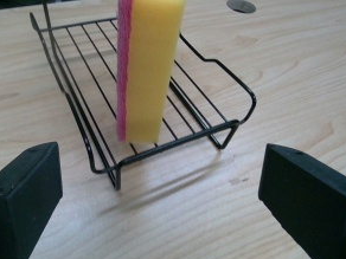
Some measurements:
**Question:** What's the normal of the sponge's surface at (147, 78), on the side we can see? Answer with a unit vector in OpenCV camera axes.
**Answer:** x=0.11, y=0.75, z=-0.65

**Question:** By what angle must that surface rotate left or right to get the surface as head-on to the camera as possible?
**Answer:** Turn it left by 3 degrees

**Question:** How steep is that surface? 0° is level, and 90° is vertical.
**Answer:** 87 degrees

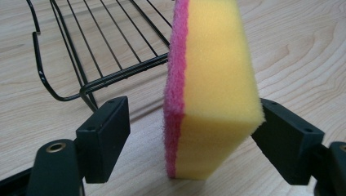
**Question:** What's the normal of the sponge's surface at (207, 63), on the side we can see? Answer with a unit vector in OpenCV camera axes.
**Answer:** x=0.06, y=-0.52, z=-0.85

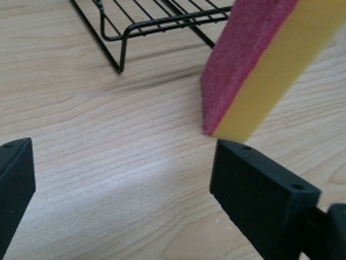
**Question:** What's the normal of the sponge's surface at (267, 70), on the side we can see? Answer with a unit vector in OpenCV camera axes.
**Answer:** x=-0.08, y=0.76, z=-0.65

